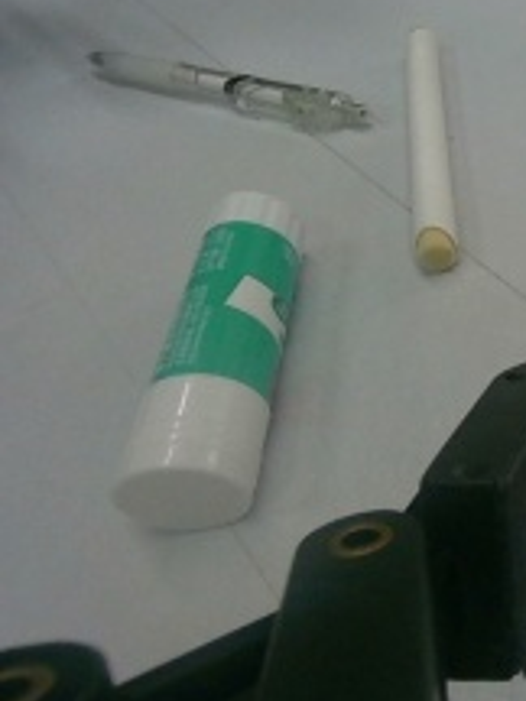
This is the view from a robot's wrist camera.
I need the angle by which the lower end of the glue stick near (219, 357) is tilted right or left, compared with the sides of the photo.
16 degrees left
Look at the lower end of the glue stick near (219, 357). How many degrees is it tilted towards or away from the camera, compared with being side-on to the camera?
41 degrees towards the camera
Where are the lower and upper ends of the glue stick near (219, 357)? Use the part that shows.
(169, 528) and (266, 195)
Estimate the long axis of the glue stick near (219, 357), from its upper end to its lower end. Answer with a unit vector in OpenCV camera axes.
(-0.16, 0.75, -0.64)
